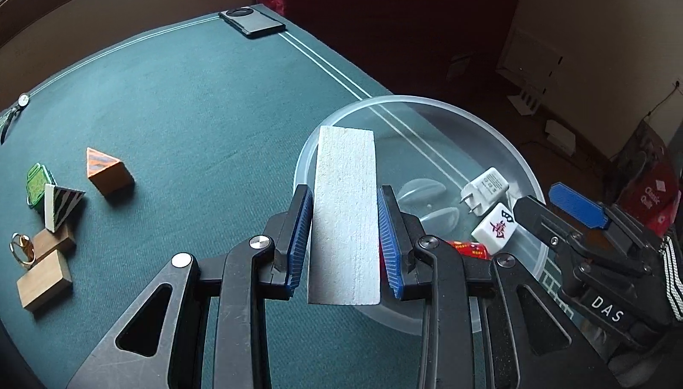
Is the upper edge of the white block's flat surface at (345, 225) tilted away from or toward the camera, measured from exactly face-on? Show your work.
Normal (right, down, forward): (0.12, -0.40, -0.91)
Result: away
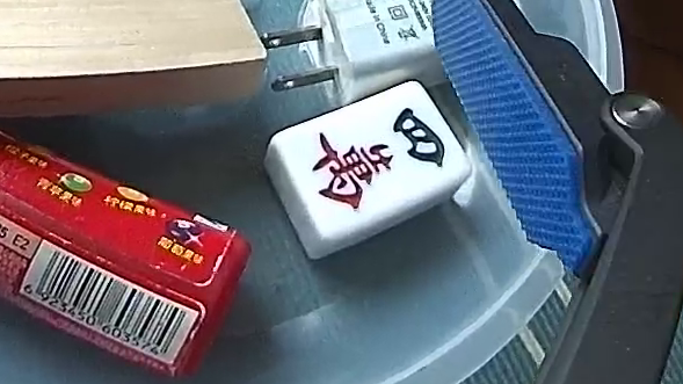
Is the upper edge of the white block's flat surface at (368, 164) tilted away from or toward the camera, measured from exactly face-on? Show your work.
Normal (right, down, forward): (0.20, -0.34, -0.92)
Result: away
